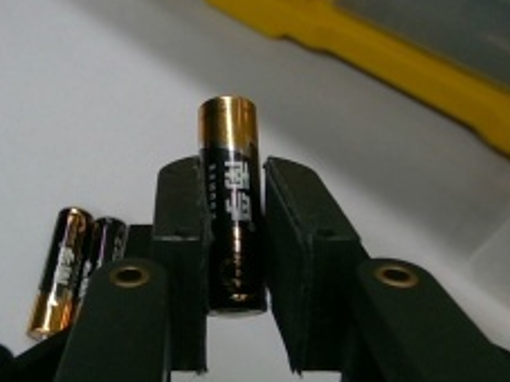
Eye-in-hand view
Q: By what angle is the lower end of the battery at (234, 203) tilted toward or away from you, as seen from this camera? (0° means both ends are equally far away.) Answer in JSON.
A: {"direction": "toward", "degrees": 20}
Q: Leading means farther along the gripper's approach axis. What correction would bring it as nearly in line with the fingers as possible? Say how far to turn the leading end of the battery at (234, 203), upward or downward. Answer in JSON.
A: {"turn": "down", "degrees": 50}
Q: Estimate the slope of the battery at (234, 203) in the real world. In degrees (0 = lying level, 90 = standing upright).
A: 13 deg.
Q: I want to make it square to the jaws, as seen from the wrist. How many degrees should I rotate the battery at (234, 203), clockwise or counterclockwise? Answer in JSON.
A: {"turn": "CW", "degrees": 2}
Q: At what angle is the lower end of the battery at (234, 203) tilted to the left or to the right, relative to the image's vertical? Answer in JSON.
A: {"direction": "right", "degrees": 4}
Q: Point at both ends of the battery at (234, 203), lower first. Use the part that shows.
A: (240, 313) and (227, 97)
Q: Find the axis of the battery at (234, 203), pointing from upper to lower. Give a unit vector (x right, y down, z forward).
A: [0.07, 0.94, -0.34]
